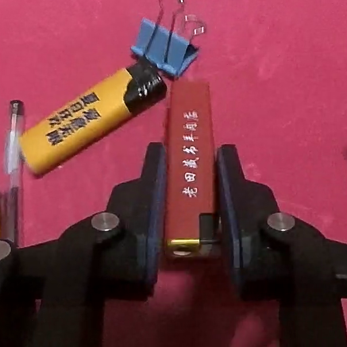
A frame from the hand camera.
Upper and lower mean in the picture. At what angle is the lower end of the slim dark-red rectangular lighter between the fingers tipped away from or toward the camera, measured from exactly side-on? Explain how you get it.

Ends: lower (189, 257); upper (191, 79)
Axis, upper to lower (right, down, forward): x=-0.04, y=0.80, z=-0.60
Result: 40 degrees toward

